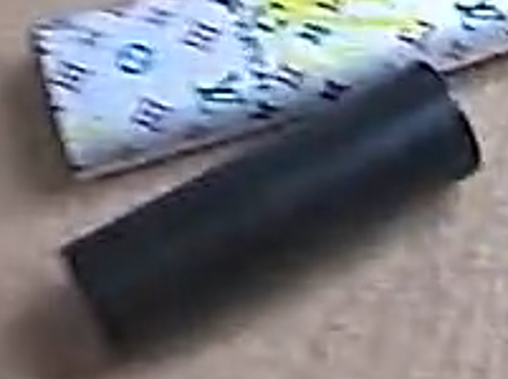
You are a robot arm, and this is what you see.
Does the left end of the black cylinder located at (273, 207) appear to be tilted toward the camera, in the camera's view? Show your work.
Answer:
Ends: left (89, 309); right (455, 101)
Axis, right to left (right, down, forward): x=-0.86, y=0.49, z=-0.15
Result: Yes
